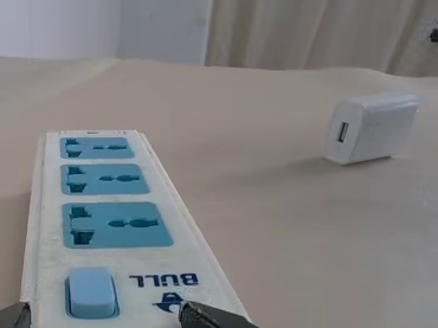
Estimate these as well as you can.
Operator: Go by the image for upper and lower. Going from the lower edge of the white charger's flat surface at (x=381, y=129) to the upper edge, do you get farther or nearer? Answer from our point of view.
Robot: nearer
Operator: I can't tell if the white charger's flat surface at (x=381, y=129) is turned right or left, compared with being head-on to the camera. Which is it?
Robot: right
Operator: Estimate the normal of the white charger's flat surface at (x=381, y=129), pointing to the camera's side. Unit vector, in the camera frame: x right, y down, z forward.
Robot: x=0.65, y=0.36, z=-0.67
